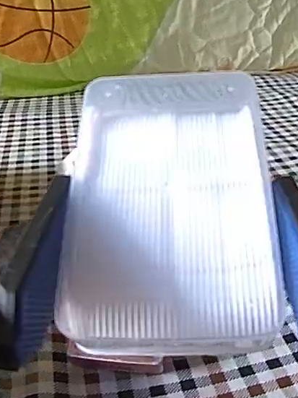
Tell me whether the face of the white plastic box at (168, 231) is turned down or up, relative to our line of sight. Up
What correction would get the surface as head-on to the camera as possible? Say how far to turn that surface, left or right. 0 degrees
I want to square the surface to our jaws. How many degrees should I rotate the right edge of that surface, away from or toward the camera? Turn it away from the camera by 1 degree
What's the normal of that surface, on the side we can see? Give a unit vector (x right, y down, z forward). x=-0.04, y=-0.38, z=-0.93
